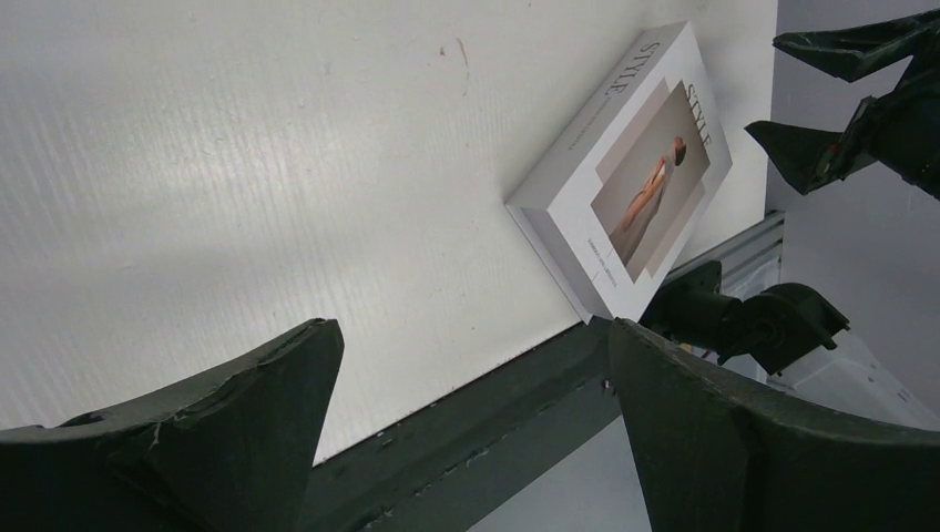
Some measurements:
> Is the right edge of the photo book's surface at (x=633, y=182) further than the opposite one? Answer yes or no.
Yes
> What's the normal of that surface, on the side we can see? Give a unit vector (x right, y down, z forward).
[0.60, 0.17, -0.78]
